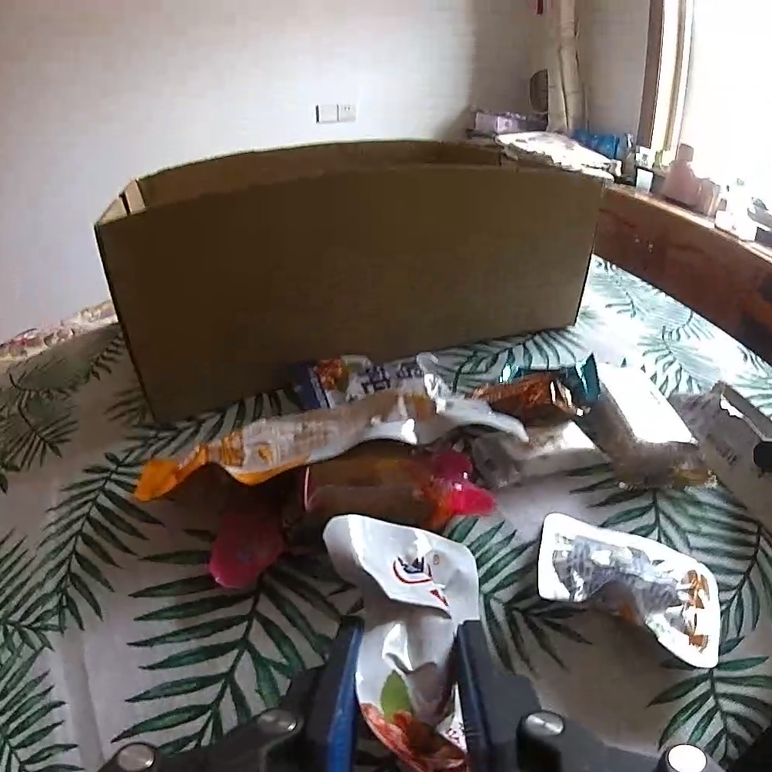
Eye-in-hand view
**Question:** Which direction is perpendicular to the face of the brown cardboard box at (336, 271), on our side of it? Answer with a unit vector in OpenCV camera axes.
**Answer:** (0.42, 0.54, -0.73)

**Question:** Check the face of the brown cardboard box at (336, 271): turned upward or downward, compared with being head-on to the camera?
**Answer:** down

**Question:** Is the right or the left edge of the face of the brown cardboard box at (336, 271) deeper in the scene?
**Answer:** right

